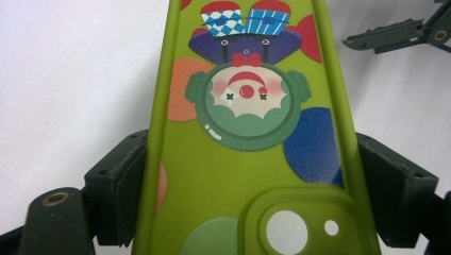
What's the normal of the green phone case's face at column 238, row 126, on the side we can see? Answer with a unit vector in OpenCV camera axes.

(-0.06, -0.36, -0.93)

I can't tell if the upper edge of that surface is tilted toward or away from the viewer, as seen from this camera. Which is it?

away from the viewer

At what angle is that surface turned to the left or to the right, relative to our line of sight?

0°

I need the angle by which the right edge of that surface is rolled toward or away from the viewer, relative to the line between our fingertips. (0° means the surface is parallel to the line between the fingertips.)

toward the viewer by 3°

